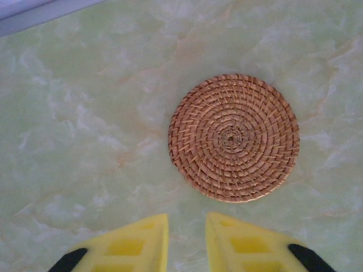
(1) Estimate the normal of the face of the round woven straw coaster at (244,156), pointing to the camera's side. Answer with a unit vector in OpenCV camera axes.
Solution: [-0.12, -0.08, -0.99]
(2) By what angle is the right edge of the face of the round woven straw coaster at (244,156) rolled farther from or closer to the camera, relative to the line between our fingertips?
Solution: 6° closer to the camera
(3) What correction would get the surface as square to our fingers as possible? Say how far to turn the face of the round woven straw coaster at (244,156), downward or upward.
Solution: turn it 29° downward
